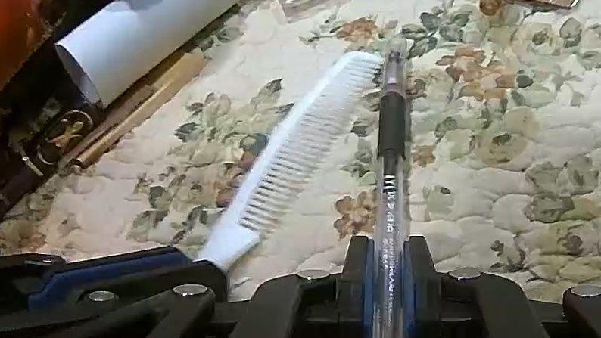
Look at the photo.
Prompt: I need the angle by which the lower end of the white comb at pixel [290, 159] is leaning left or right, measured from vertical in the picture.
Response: left by 36 degrees

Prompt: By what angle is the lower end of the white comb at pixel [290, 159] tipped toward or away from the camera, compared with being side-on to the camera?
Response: toward by 27 degrees

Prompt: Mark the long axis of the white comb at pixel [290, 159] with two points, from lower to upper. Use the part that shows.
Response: [212, 270] and [370, 49]

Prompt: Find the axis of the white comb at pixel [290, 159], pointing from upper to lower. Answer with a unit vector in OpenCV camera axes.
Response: (-0.52, 0.74, -0.42)

